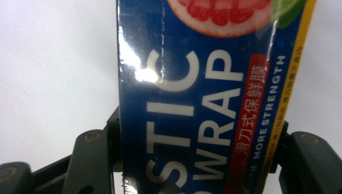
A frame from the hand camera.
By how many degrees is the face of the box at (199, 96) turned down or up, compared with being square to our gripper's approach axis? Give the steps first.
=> Normal (right, down, forward): x=-0.09, y=0.36, z=-0.93
Fingers: x=-0.01, y=-0.31, z=0.95
Result: 3° down
